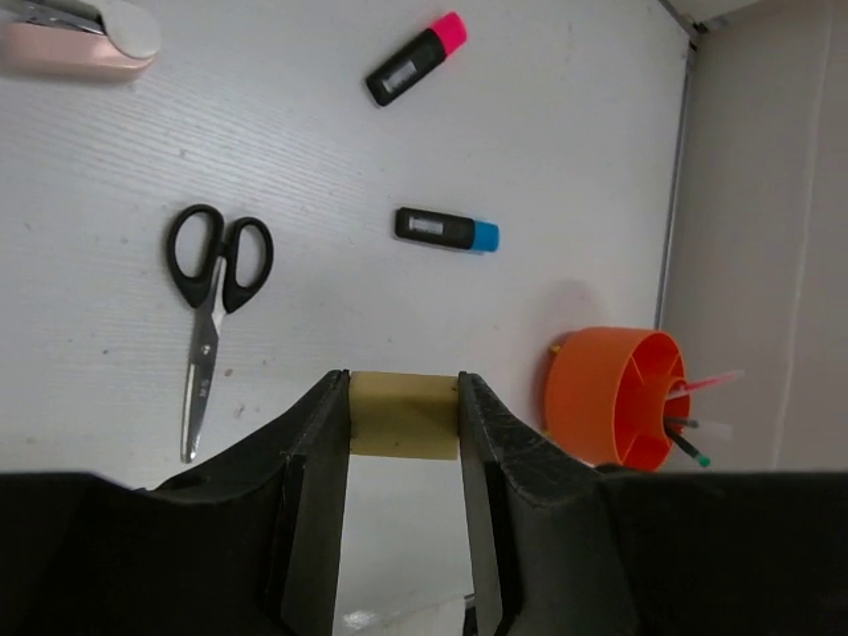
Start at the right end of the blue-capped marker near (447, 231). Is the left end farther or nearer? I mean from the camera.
Nearer
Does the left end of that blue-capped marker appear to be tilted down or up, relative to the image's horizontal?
Up
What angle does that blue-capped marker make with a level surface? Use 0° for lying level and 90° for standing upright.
4°
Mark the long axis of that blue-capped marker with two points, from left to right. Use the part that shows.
(395, 221) and (499, 241)
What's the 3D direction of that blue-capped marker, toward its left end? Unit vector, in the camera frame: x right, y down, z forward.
x=-0.80, y=-0.05, z=-0.60
